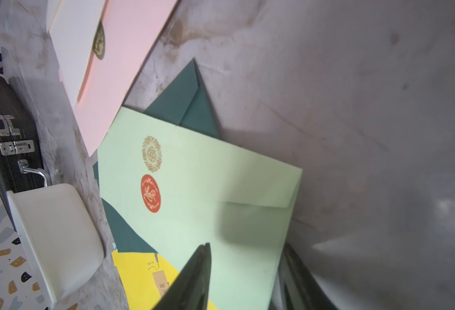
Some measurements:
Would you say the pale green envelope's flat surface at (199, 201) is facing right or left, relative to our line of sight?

Left.

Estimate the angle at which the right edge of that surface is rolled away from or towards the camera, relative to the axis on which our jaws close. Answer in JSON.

{"direction": "towards", "degrees": 31}

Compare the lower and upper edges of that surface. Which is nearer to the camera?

Upper.

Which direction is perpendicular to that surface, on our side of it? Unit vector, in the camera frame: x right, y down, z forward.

(-0.60, 0.16, -0.78)

